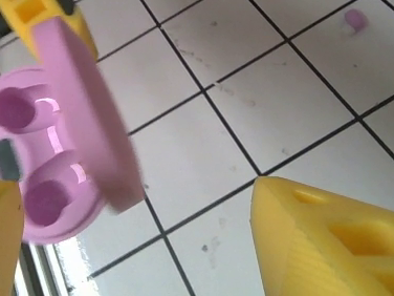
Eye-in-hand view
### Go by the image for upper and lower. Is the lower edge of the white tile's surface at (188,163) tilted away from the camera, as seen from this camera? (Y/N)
N

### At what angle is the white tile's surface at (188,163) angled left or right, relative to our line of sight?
11 deg left

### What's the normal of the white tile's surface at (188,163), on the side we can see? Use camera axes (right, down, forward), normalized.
x=-0.16, y=-0.29, z=-0.94

